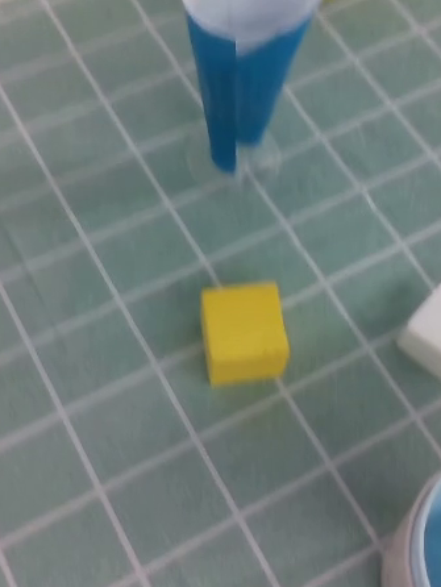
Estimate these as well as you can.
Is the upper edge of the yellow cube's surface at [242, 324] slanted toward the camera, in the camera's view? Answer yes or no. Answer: No.
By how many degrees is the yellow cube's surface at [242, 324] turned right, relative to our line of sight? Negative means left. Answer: 3
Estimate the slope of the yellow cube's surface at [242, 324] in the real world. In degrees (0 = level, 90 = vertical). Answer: 1 deg.
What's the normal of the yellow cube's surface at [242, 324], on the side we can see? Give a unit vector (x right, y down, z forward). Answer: (0.02, -0.45, -0.89)
